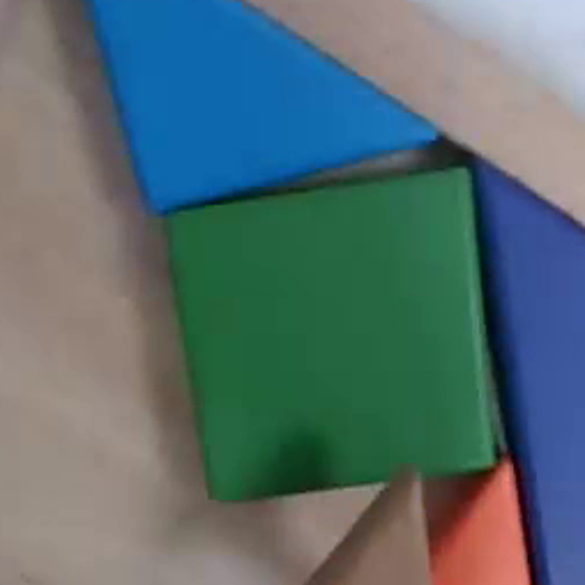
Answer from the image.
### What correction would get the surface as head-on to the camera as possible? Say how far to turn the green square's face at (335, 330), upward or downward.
Turn it 7° upward

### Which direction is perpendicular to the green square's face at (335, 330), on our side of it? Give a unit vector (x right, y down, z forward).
(-0.01, 0.08, -1.00)

